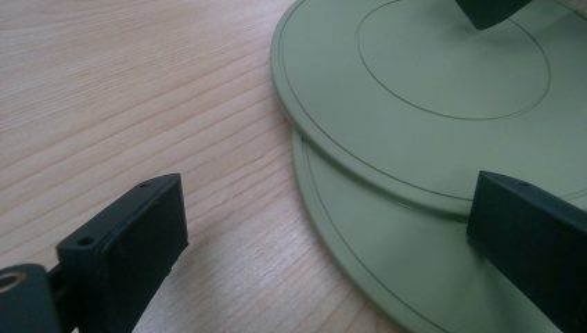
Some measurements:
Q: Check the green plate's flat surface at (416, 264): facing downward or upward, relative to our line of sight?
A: upward
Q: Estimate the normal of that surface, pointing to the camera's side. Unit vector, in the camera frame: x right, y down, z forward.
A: [0.00, -0.48, -0.88]
